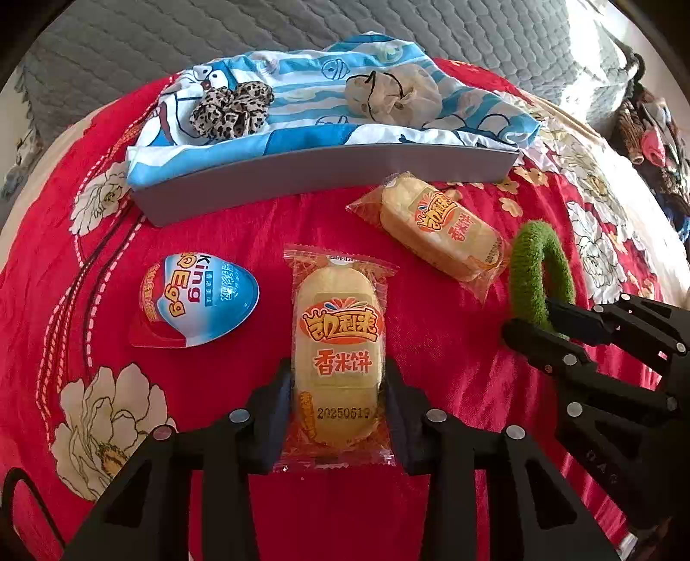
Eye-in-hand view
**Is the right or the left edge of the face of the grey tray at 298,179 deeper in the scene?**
The right edge.

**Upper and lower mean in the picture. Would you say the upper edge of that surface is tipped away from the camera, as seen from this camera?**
No.

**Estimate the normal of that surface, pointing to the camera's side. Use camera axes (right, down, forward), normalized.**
x=0.23, y=0.88, z=-0.43

